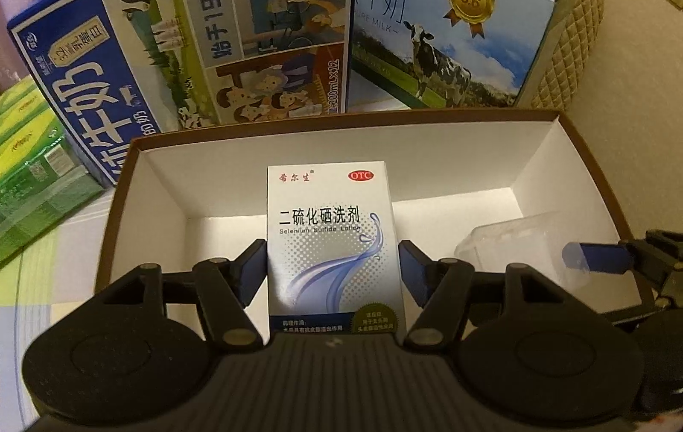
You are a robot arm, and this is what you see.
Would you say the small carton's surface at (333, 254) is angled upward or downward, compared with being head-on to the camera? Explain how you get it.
Normal (right, down, forward): x=0.06, y=-0.33, z=-0.94
Result: Upward.
